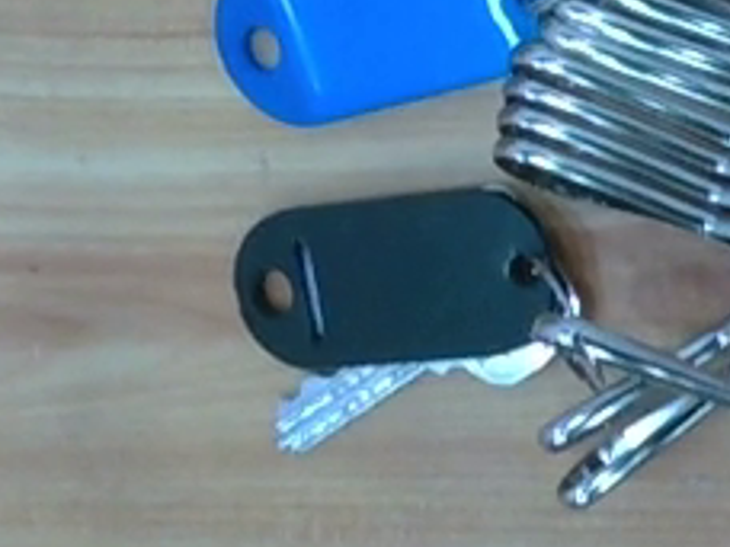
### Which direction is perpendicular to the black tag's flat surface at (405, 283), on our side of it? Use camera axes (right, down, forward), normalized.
x=-0.61, y=0.12, z=-0.78

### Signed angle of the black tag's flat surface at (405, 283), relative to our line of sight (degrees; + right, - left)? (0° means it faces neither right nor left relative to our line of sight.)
-37

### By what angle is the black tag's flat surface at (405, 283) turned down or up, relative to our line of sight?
9° down

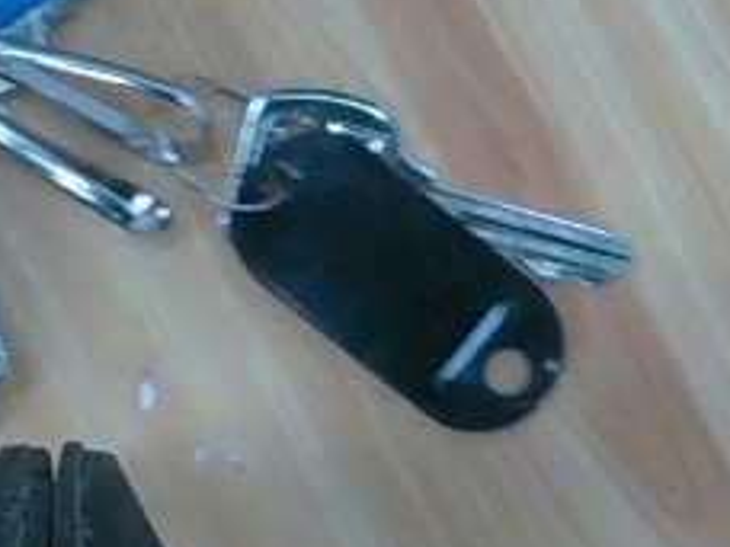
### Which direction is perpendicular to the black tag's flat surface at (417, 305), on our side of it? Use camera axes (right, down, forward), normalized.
x=0.25, y=0.06, z=-0.97

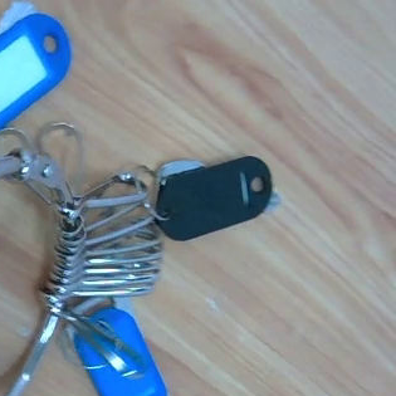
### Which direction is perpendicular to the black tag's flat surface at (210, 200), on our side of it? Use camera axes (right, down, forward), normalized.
x=0.62, y=-0.07, z=-0.78

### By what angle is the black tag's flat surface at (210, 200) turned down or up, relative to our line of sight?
5° up

